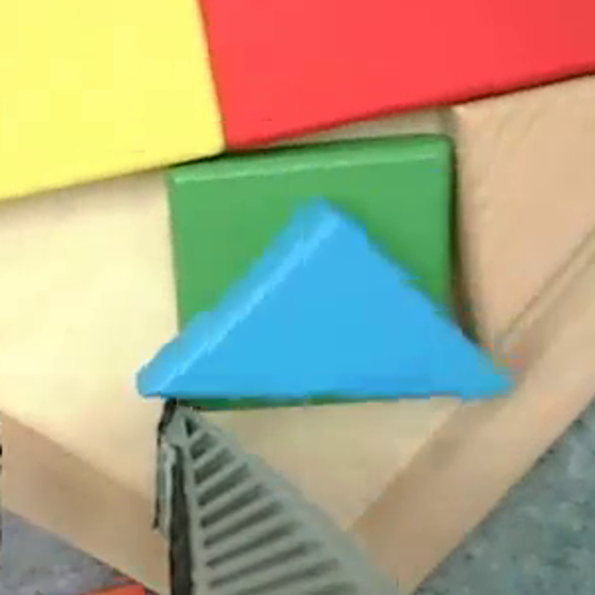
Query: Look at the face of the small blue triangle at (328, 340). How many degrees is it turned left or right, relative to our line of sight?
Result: 14 deg right
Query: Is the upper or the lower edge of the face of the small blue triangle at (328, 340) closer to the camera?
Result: the upper edge
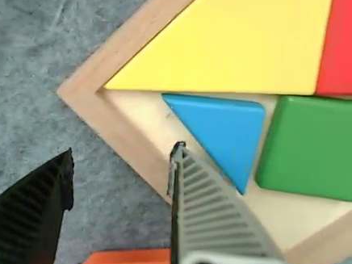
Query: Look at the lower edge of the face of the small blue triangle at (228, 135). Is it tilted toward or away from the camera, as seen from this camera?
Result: away from the camera
